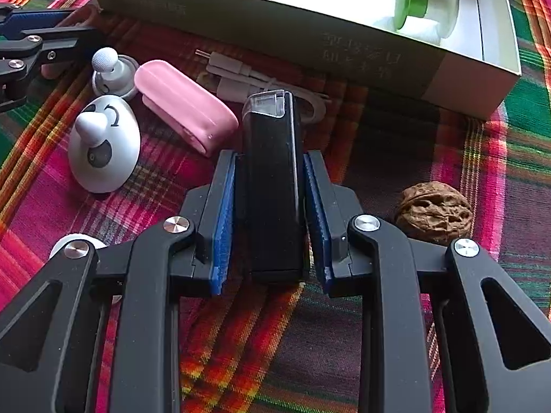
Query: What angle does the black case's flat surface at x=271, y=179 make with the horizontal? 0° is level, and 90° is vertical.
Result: 7°
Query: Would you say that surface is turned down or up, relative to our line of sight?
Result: Up
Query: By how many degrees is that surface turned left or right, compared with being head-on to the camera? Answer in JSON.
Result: {"direction": "left", "degrees": 4}
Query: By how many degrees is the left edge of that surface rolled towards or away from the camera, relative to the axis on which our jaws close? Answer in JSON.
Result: {"direction": "away", "degrees": 5}
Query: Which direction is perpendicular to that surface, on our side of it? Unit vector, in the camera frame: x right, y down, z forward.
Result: x=-0.05, y=-0.18, z=-0.98
